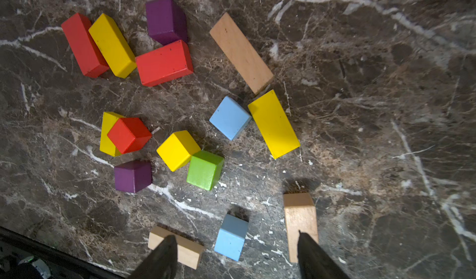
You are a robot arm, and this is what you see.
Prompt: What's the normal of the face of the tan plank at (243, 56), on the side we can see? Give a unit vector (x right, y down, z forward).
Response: (-0.21, 0.13, -0.97)

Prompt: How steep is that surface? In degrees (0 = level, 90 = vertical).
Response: 1°.

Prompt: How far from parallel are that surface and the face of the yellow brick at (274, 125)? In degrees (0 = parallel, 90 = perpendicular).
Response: 1°.

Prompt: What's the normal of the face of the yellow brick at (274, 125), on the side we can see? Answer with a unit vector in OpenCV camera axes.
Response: (-0.20, 0.13, -0.97)

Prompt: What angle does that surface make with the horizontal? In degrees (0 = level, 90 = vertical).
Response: 0°.

